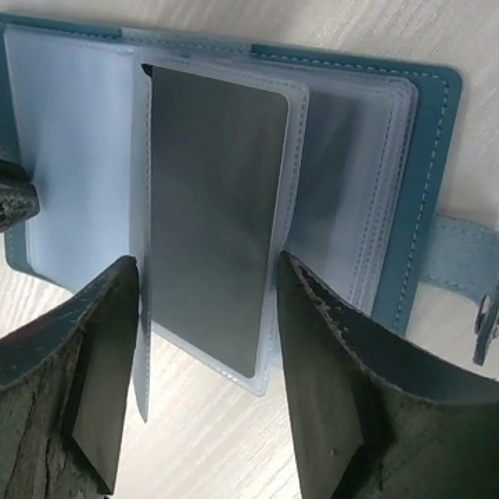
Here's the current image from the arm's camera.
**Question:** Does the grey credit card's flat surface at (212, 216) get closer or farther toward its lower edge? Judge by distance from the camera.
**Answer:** farther

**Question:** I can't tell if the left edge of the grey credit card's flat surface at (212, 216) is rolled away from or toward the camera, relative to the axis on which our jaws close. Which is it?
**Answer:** away from the camera

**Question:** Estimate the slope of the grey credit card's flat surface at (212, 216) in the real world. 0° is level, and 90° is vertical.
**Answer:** 6°

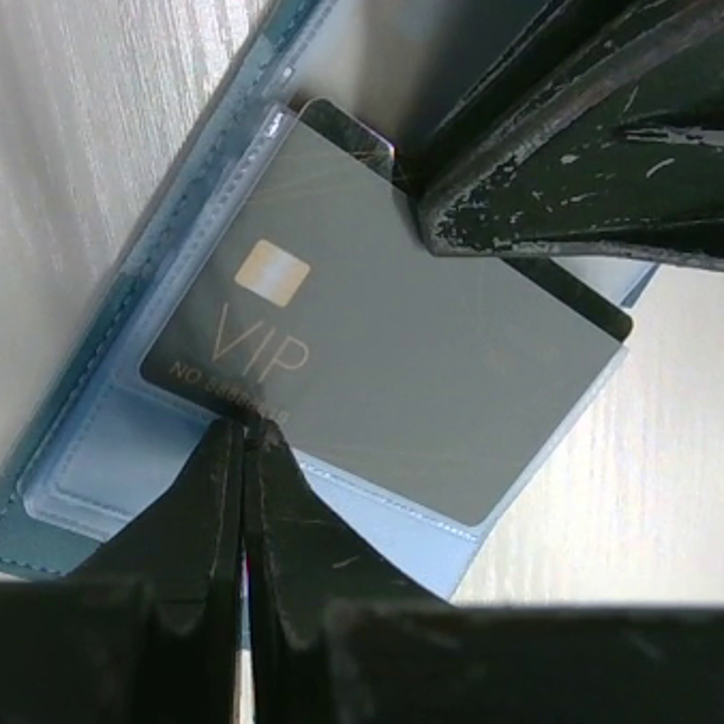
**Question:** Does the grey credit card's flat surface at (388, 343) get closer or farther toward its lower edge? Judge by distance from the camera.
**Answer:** farther

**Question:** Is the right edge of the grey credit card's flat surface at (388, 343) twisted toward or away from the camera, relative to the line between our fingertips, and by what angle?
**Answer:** 18° away from the camera

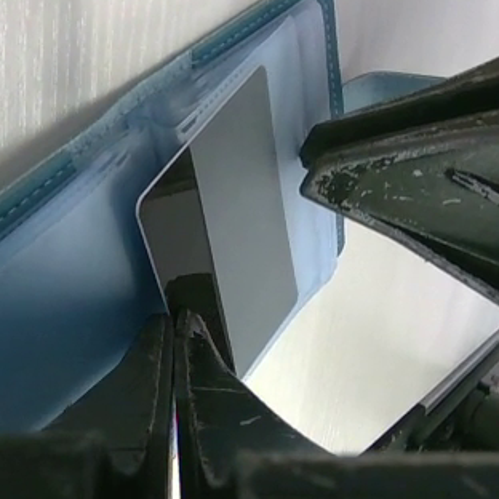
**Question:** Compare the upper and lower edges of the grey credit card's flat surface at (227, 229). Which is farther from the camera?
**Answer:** the lower edge

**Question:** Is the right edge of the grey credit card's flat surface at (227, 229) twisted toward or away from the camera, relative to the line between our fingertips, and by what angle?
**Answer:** 50° away from the camera

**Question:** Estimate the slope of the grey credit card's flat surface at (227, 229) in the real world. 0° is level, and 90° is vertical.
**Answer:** 4°

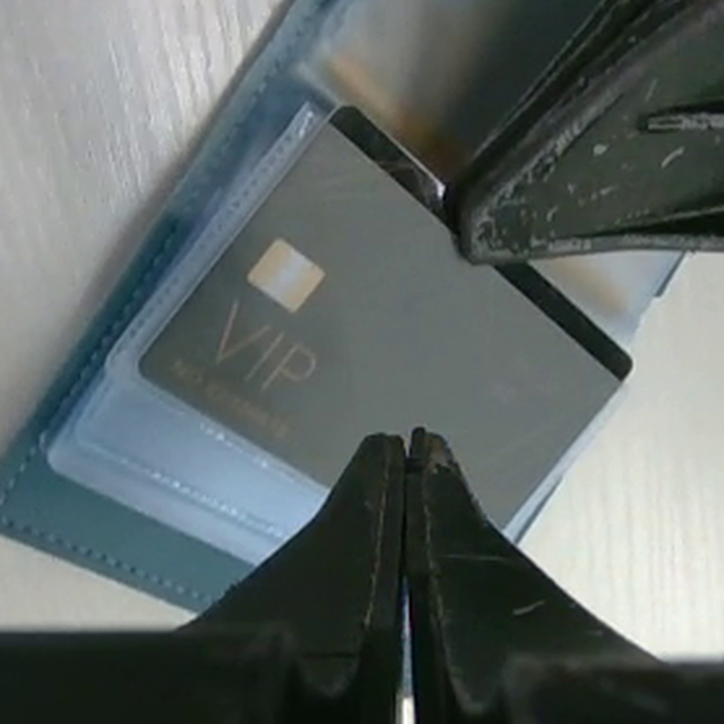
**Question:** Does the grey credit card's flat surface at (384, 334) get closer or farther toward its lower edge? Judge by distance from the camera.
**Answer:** farther

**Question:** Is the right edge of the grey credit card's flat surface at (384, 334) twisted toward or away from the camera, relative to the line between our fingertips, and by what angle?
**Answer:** 29° away from the camera

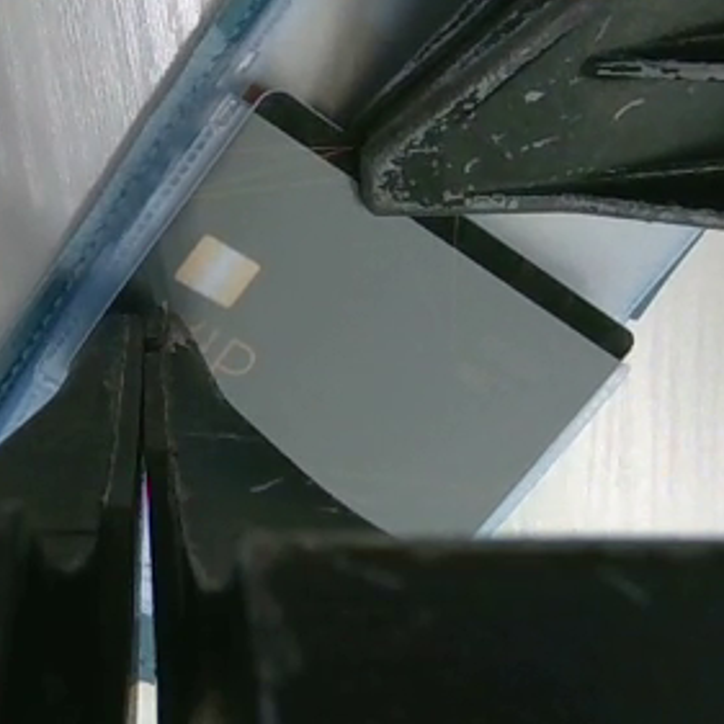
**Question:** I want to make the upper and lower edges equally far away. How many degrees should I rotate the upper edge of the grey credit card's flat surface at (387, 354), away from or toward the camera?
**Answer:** turn it 29° away from the camera

